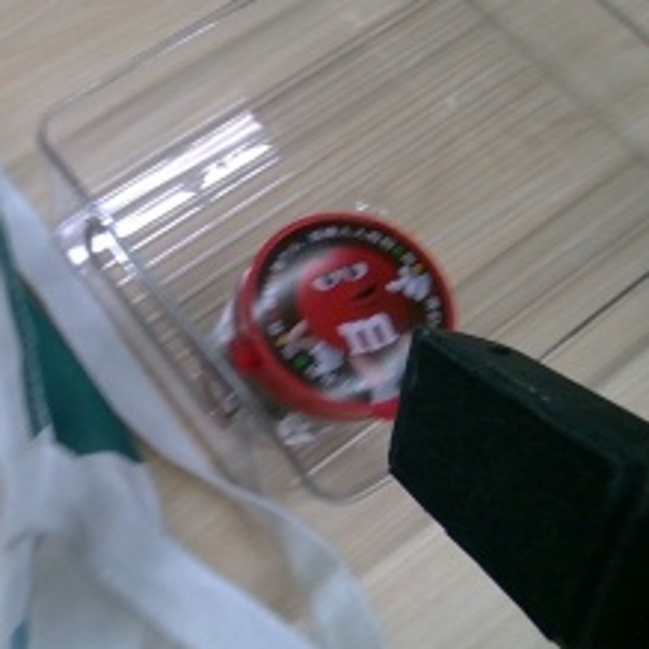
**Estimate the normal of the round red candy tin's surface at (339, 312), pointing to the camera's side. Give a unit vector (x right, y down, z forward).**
(0.28, -0.36, -0.89)

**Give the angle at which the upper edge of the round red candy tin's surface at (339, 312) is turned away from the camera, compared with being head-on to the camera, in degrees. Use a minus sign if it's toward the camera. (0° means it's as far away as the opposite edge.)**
23

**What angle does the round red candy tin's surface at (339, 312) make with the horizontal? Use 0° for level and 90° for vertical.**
4°

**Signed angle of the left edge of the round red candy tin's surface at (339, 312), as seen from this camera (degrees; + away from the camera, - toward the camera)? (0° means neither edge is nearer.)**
-18

